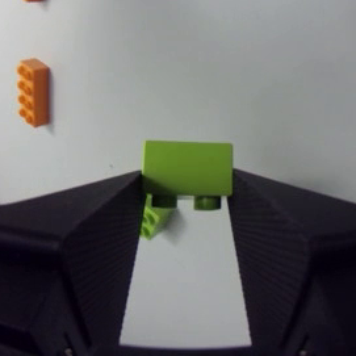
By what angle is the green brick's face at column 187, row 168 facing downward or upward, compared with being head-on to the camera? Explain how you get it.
Normal (right, down, forward): x=-0.03, y=-0.01, z=-1.00
Result: 2° upward
